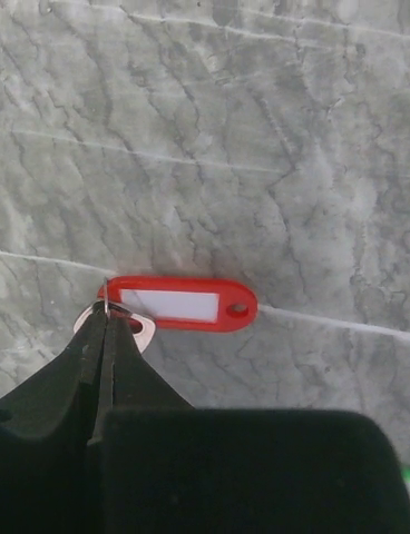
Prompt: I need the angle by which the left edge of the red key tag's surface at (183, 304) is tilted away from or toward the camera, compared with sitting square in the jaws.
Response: Away from the camera by 11 degrees

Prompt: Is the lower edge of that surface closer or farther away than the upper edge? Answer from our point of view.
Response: Farther away

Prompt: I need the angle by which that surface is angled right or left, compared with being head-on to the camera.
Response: Left by 6 degrees

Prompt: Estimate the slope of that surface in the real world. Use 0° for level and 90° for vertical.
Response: 3 degrees

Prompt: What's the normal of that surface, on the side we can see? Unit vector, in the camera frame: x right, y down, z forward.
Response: x=-0.05, y=0.44, z=-0.90

